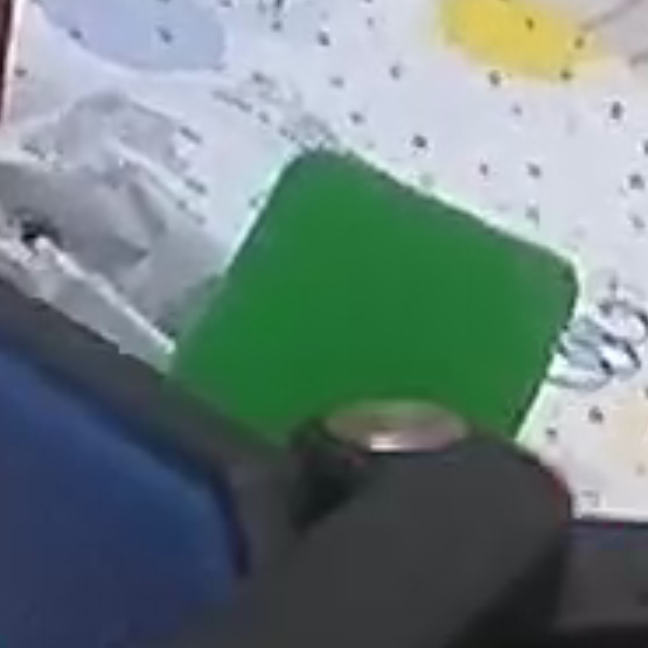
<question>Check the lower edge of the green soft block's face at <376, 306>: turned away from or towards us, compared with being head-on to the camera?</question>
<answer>towards</answer>
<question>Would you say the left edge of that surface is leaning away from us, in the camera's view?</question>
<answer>no</answer>
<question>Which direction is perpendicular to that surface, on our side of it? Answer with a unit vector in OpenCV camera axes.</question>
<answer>[0.18, -0.57, -0.81]</answer>
